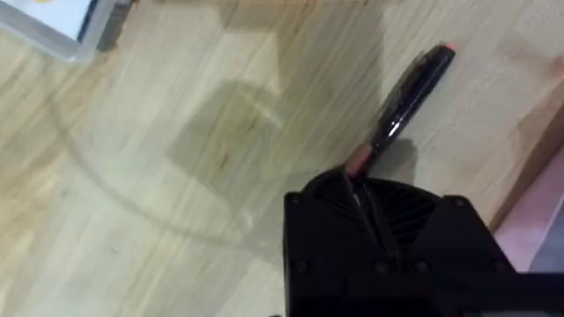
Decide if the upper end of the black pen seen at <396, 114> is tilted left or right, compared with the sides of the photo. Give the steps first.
Ends: upper <446, 41>; lower <352, 177>
Result: Right.
